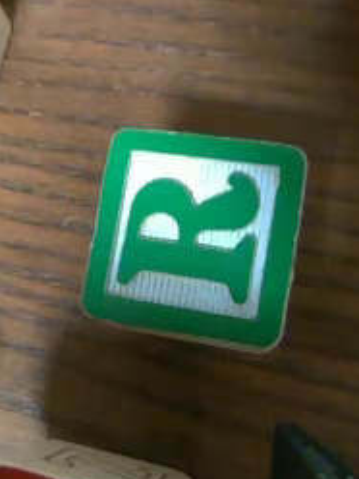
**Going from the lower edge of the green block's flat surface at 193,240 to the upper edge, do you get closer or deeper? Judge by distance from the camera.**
deeper

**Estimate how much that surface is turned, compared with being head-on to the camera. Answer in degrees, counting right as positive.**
-5

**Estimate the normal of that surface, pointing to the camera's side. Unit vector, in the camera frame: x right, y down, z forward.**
[-0.10, -0.21, -0.97]

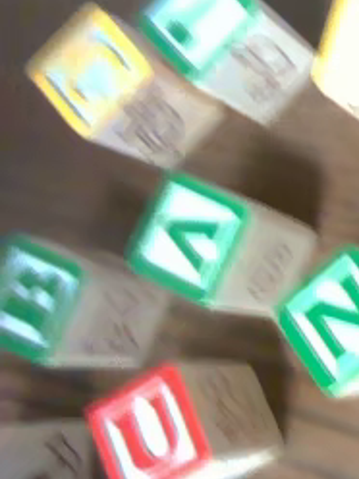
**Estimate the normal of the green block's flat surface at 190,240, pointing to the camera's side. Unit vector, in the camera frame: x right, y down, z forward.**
[-0.67, -0.19, -0.71]

